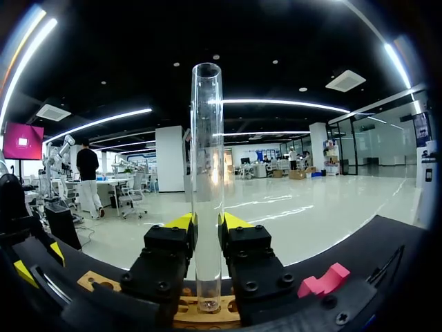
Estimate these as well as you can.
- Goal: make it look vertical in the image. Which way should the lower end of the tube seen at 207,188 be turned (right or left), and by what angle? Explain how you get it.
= Ends: lower 209,311; upper 207,63
Result: Turn it left by 1 degree.
